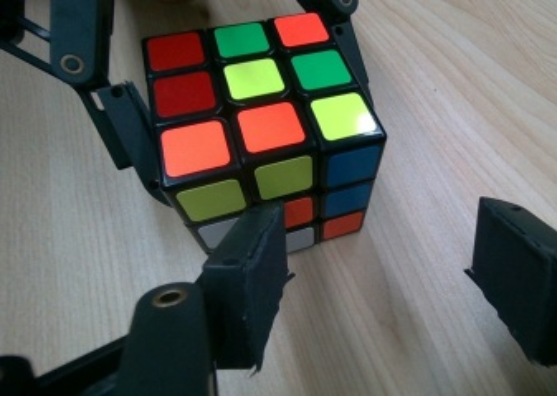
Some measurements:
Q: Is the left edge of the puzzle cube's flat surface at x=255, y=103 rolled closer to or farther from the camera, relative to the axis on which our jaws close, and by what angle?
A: 6 deg closer
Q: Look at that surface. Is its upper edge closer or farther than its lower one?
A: farther
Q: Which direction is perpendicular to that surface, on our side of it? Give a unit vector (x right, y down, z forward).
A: [-0.07, -0.45, -0.89]
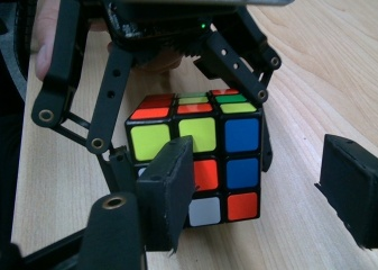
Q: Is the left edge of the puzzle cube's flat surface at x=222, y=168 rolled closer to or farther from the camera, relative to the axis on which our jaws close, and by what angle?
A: 5 deg closer
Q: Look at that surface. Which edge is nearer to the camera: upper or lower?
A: upper
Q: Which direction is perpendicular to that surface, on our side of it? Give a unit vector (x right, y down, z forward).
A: [-0.09, 0.23, -0.97]
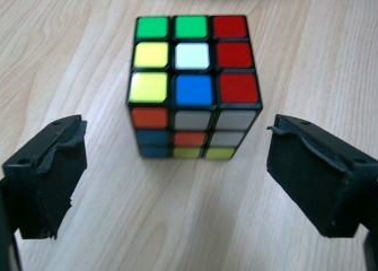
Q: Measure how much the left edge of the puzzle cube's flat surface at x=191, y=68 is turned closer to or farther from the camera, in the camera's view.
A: 4 deg closer
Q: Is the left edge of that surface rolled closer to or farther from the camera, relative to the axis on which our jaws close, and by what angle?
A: 3 deg farther
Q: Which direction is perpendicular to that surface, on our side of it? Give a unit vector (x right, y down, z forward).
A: [0.06, -0.39, -0.92]
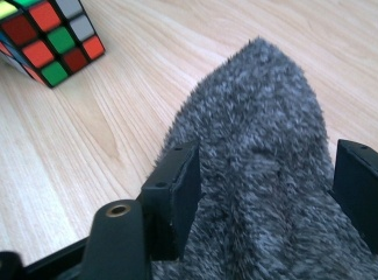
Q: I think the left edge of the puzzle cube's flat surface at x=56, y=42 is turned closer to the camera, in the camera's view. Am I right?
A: yep
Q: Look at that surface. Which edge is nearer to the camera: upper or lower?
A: upper
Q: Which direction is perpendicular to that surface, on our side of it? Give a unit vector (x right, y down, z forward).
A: [0.76, 0.45, -0.47]
